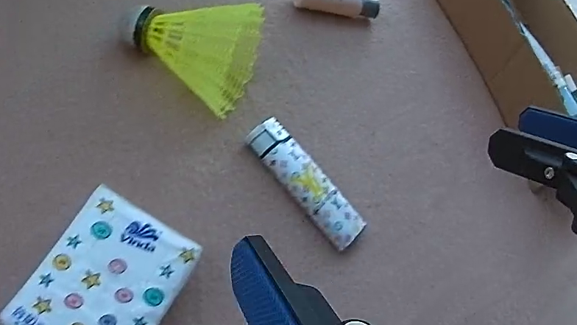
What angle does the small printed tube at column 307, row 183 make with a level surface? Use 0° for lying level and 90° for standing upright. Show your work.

Ends: upper column 256, row 126; lower column 355, row 240
Axis, lower to upper (right, down, forward): [-0.68, -0.73, 0.05]
Up: [0.40, -0.43, -0.81]
Result: 0°

